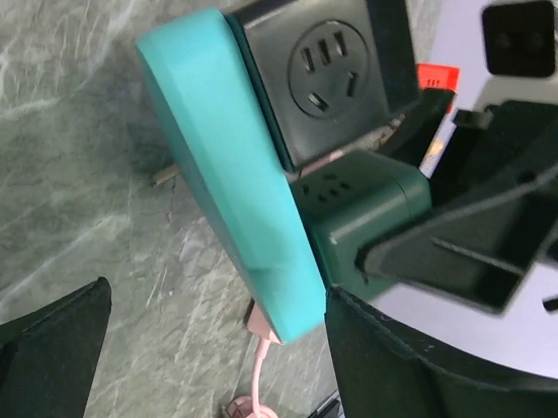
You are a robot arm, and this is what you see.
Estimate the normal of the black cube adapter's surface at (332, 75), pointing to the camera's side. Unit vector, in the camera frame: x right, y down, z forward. (0.43, 0.32, -0.85)
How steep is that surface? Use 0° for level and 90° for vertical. 33 degrees
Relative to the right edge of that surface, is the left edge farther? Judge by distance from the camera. no
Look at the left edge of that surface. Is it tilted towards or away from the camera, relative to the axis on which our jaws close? towards
